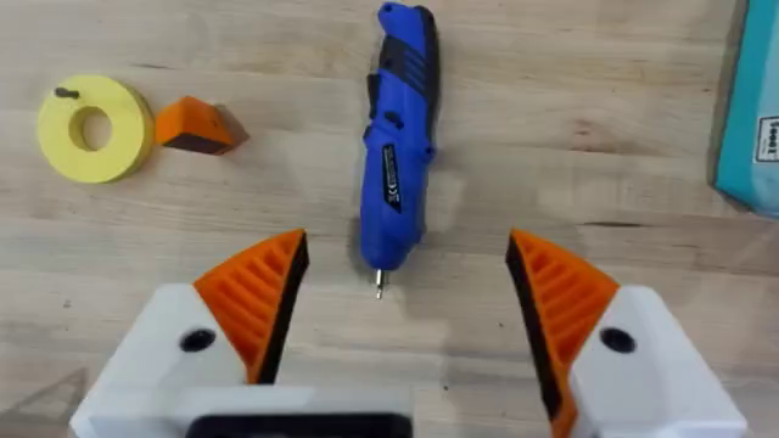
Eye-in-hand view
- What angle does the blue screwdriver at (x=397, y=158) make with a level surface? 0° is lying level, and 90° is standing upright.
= 3 degrees.
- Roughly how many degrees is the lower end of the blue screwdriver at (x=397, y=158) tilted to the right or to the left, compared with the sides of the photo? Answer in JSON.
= {"direction": "left", "degrees": 8}
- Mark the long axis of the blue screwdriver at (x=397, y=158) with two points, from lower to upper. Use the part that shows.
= (x=378, y=298) and (x=418, y=6)
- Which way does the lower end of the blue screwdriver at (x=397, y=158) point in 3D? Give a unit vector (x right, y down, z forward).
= [-0.14, 0.99, 0.03]
